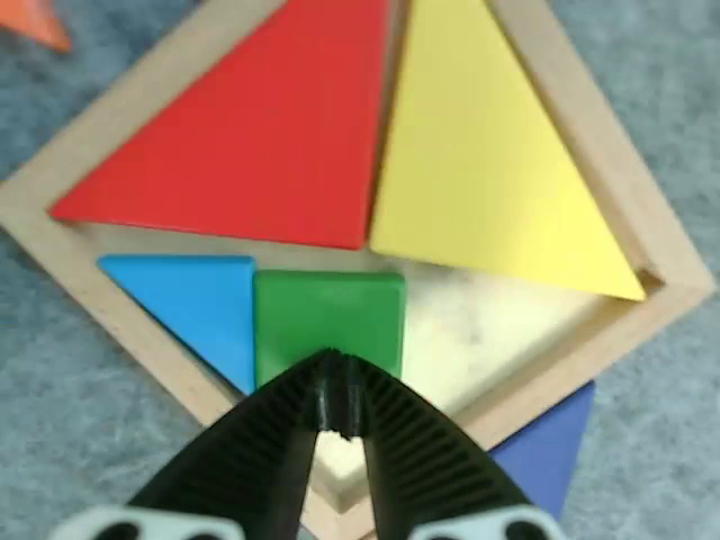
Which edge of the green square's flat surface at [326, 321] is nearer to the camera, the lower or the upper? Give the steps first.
Normal (right, down, forward): [0.05, 0.27, -0.96]
Result: The upper edge
